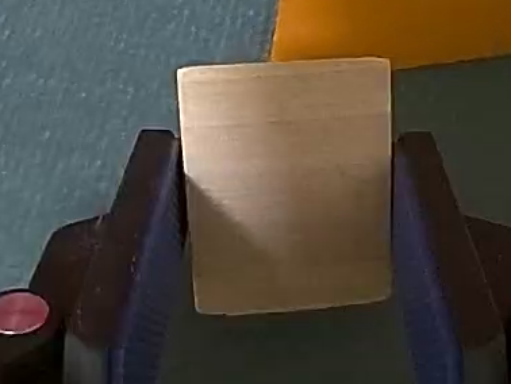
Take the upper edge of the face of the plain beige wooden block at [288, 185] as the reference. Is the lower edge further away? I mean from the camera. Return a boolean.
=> True
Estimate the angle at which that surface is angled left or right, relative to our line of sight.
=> 3 degrees right.
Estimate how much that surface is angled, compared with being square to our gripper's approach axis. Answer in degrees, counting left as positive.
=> -2
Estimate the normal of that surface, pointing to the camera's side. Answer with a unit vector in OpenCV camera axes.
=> [0.01, 0.35, -0.94]
